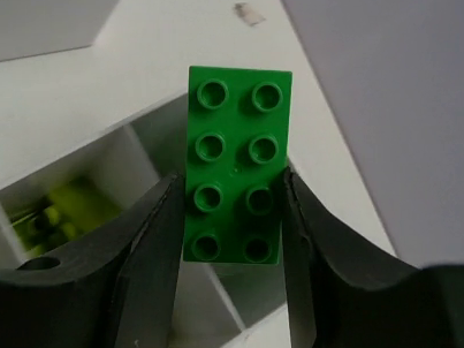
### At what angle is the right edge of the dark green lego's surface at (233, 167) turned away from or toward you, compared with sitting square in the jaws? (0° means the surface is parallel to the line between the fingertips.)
3 degrees away.

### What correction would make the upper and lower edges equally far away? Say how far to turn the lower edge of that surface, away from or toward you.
Turn it 8 degrees toward me.

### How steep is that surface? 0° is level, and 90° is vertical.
42 degrees.

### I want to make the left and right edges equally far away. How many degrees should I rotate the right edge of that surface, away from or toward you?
0 degrees.

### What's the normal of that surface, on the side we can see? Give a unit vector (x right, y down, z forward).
(0.00, 0.16, -0.99)

